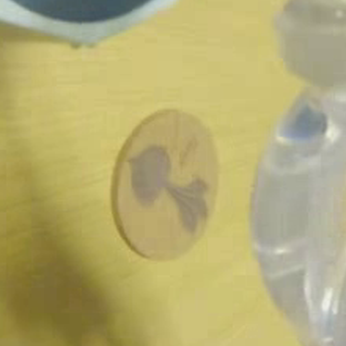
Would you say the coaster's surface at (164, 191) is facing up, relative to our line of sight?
no
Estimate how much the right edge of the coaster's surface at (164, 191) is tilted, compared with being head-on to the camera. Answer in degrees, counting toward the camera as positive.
-51
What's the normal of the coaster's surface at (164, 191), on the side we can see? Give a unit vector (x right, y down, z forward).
[0.79, 0.10, -0.61]
